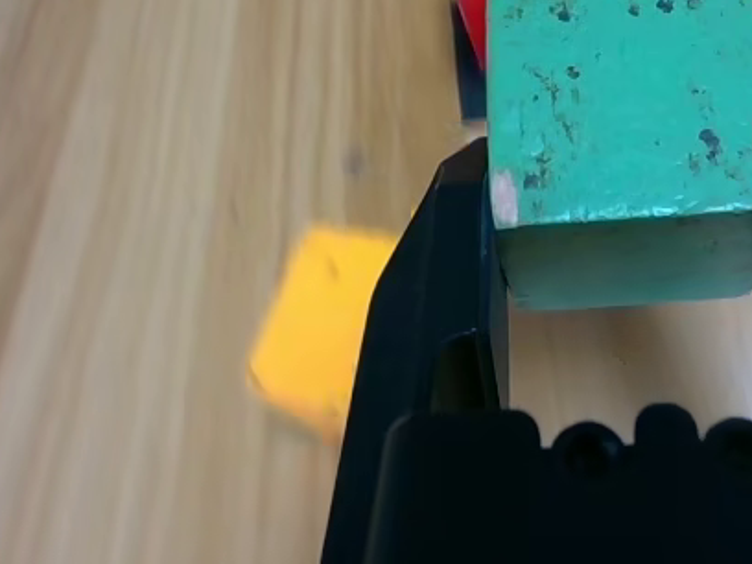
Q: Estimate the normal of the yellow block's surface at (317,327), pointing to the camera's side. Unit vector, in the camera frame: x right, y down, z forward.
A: x=-0.33, y=-0.38, z=-0.87
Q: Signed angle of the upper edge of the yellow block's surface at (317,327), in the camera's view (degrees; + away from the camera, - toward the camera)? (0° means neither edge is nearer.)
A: 21
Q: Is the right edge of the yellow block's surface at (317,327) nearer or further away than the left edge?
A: Nearer
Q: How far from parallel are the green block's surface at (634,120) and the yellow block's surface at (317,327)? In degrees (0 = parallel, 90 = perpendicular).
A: 7 degrees
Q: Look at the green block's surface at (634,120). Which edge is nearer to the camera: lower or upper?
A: Lower
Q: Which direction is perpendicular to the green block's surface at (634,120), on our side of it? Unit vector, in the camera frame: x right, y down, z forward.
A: x=-0.25, y=-0.28, z=-0.92
